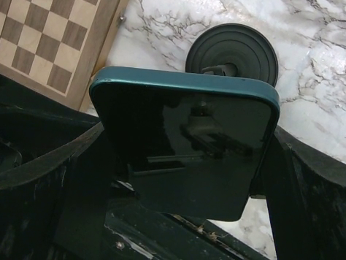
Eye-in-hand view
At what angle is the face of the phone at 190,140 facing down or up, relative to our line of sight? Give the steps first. Normal (right, down, forward): x=-0.19, y=0.78, z=-0.60
Result: down by 54 degrees
